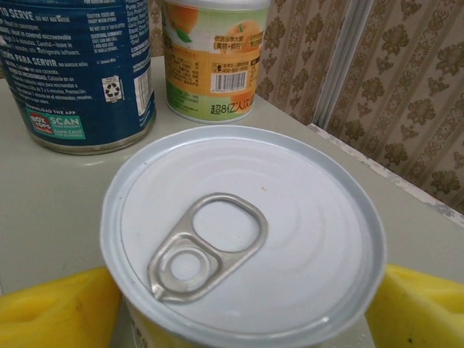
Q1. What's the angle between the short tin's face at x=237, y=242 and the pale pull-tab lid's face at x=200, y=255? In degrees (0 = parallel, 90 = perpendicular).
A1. 3 degrees.

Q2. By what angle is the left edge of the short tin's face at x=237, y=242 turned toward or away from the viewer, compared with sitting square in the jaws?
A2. 6 degrees toward the viewer.

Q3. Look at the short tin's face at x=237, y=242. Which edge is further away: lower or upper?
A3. The upper edge.

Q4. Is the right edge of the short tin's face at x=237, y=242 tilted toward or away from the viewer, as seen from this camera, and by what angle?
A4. 7 degrees away from the viewer.

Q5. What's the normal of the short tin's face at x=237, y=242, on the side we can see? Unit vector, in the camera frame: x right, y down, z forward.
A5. [0.08, -0.71, -0.70]

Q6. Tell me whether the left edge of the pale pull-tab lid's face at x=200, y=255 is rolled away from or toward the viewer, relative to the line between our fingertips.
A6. Toward the viewer.

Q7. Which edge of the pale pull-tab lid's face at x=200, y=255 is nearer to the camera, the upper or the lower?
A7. The lower edge.

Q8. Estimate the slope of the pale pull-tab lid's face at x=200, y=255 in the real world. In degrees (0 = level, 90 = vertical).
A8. 2 degrees.

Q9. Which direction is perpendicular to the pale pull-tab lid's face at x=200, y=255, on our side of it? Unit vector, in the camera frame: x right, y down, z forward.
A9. [0.13, -0.73, -0.67]

